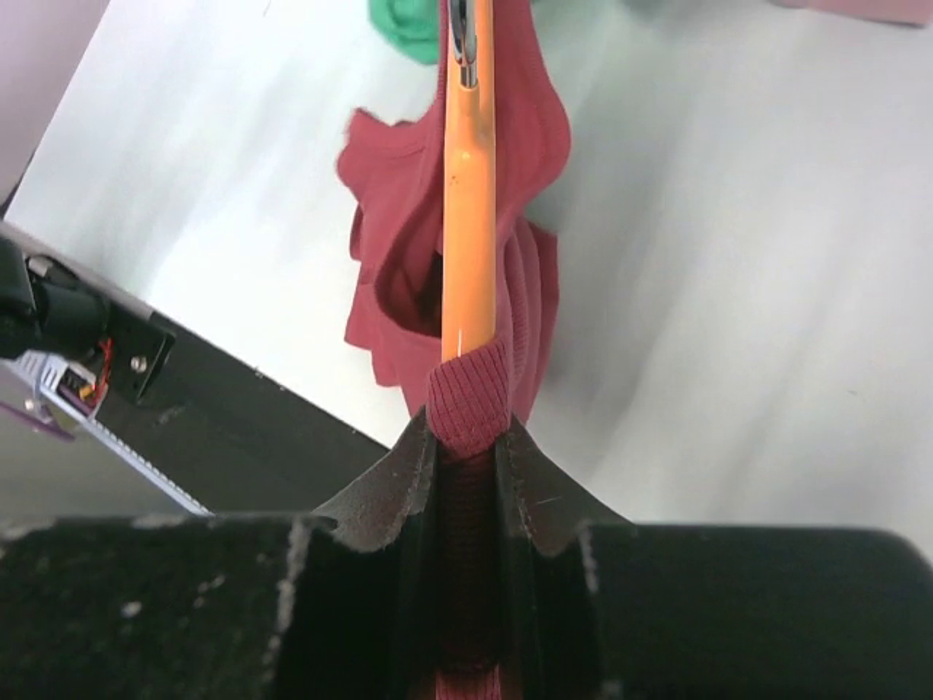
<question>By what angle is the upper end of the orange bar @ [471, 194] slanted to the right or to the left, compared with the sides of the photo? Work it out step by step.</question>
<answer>Ends: upper [475, 0]; lower [468, 361]
Result: 1° right.</answer>
